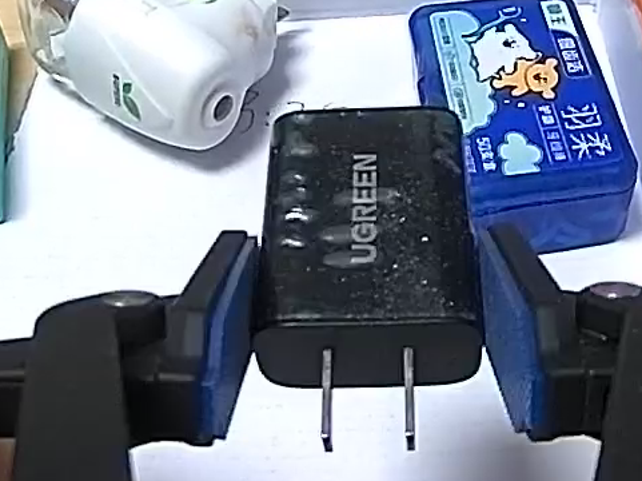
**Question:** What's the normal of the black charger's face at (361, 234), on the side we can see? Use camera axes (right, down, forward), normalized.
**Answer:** (-0.09, -0.64, -0.77)

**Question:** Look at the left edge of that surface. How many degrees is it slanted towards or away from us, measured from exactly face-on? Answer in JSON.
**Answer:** {"direction": "away", "degrees": 4}

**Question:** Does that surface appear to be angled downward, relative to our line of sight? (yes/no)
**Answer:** No.

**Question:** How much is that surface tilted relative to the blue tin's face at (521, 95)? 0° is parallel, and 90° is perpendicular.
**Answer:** 2°.

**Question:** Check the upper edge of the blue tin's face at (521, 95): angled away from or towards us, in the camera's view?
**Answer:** Away.

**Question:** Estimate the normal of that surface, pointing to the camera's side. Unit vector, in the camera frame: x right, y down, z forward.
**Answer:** (-0.10, -0.62, -0.78)

